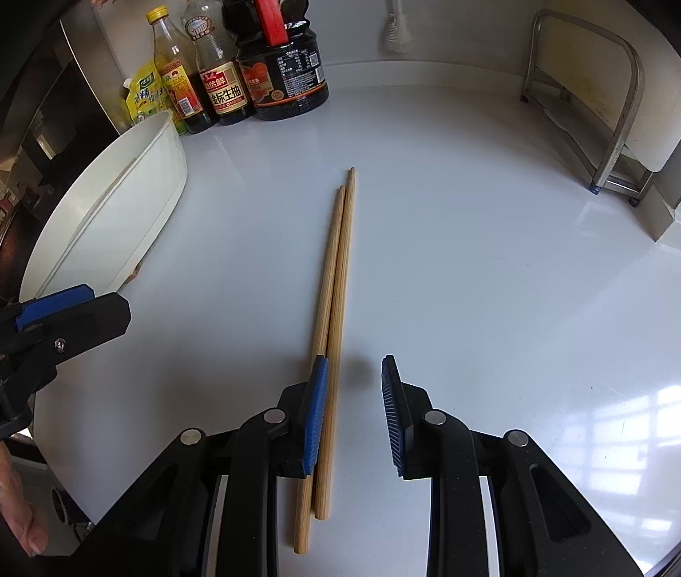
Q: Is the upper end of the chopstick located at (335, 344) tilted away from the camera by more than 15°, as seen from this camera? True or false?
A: true
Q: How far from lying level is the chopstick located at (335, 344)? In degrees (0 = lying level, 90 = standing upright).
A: 1°
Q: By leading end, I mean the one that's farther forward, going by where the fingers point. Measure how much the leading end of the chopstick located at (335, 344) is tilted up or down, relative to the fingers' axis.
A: 50° up
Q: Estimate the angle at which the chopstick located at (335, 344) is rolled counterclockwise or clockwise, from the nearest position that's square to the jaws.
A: 4° clockwise
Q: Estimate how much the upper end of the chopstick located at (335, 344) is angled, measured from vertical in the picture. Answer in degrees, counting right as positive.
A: 5
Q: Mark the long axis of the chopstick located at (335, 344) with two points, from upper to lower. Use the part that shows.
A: (352, 167) and (322, 520)
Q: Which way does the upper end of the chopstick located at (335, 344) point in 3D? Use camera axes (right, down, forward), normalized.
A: x=0.08, y=-0.88, z=0.46
